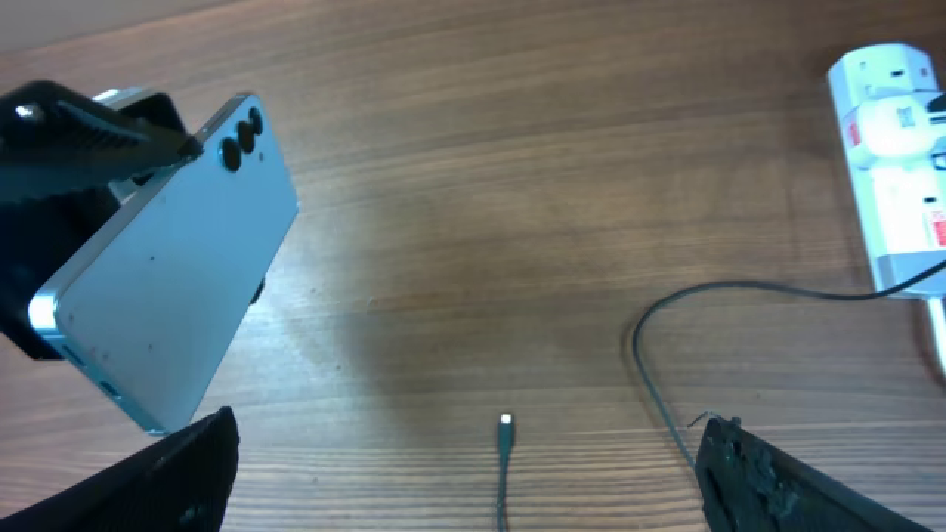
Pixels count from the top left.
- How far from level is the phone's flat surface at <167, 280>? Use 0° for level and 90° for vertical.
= 86°
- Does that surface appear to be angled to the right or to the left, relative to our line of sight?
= to the right
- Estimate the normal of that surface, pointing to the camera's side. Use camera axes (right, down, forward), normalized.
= [0.99, -0.03, -0.11]
